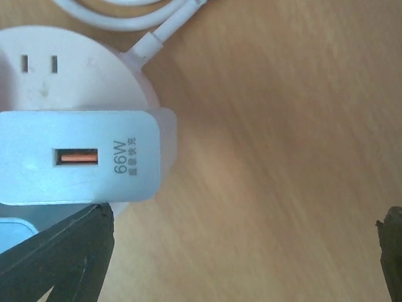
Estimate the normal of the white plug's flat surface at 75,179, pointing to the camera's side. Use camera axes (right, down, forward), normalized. [0.00, 0.15, -0.99]
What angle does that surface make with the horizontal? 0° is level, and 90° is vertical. 3°
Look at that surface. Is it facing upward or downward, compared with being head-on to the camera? Downward
